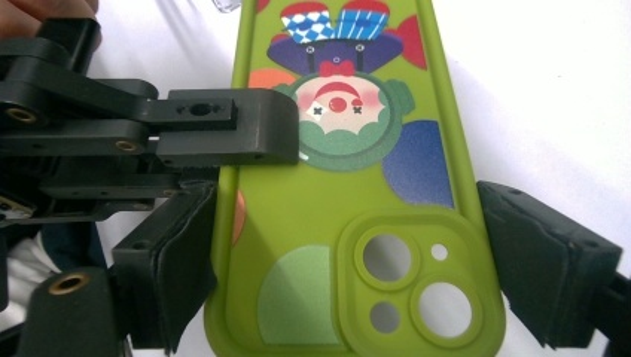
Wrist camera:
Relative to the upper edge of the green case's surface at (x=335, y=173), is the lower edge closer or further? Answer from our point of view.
closer
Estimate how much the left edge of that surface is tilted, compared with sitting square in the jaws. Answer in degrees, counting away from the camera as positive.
2
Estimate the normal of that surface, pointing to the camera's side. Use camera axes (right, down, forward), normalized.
x=-0.02, y=-0.36, z=-0.93
